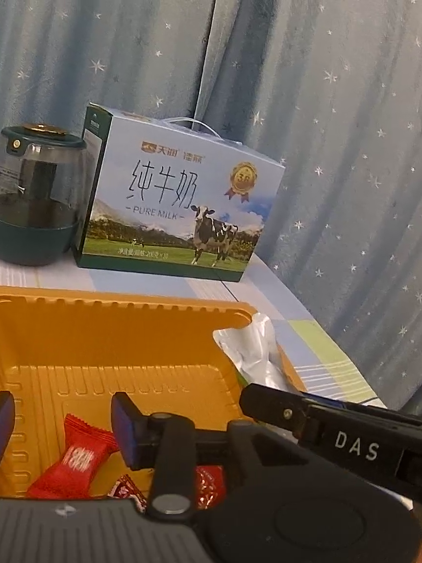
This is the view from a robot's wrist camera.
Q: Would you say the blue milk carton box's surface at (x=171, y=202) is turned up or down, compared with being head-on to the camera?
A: down
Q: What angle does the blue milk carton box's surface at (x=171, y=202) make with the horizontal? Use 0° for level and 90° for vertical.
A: 88 deg
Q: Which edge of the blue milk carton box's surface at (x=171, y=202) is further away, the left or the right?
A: right
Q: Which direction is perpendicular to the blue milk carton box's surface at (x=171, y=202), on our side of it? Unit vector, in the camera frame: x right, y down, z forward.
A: [0.47, 0.53, -0.71]
